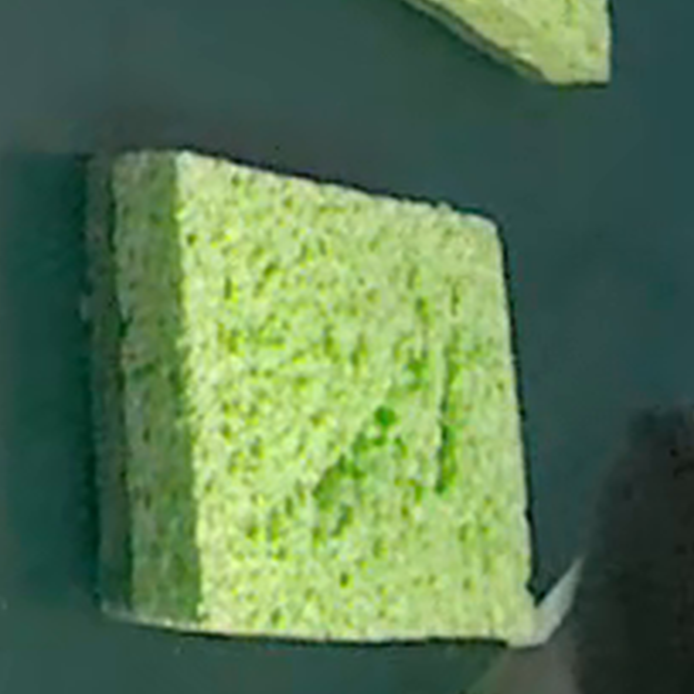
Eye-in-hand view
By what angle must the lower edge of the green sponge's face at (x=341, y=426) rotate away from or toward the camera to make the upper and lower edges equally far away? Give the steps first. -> Normal (right, down, forward): (0.87, -0.02, -0.49)
Result: 0 deg.
